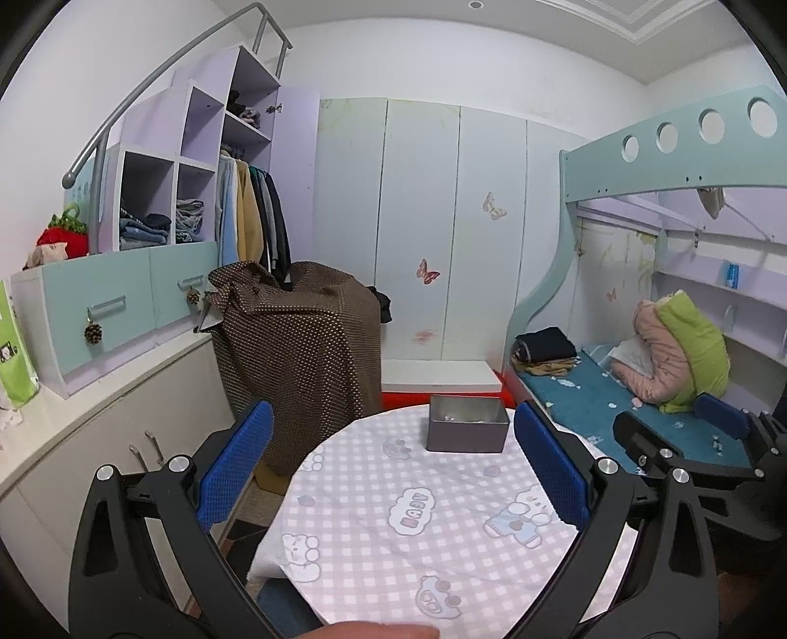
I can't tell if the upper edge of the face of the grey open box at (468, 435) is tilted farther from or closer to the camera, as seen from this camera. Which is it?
Closer
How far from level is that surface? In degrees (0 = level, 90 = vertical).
89°
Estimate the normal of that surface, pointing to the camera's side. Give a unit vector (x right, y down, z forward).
(-0.15, 0.24, -0.96)
